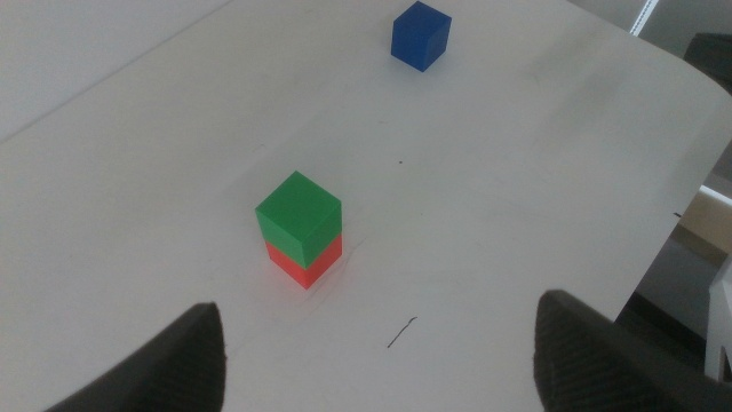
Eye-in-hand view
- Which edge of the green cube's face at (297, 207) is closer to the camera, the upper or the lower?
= The lower edge
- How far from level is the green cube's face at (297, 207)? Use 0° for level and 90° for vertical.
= 8 degrees
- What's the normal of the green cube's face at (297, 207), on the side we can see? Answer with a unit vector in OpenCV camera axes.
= x=0.04, y=-0.43, z=-0.90
